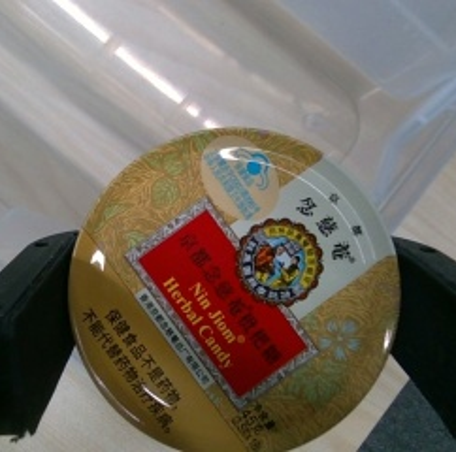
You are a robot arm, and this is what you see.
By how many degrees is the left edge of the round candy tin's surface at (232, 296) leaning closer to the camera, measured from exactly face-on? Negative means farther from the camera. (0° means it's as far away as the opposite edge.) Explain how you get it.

Normal (right, down, forward): [0.11, 0.00, -0.99]
Result: 7

